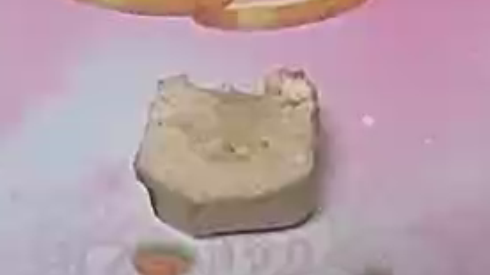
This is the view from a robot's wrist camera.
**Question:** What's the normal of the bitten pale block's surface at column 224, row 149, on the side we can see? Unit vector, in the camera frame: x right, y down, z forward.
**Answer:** x=-0.02, y=-0.53, z=-0.85

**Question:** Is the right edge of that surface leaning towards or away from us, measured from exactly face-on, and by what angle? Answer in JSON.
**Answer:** {"direction": "towards", "degrees": 3}

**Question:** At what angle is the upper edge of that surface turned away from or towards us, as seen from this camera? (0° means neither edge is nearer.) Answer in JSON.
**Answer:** {"direction": "away", "degrees": 31}

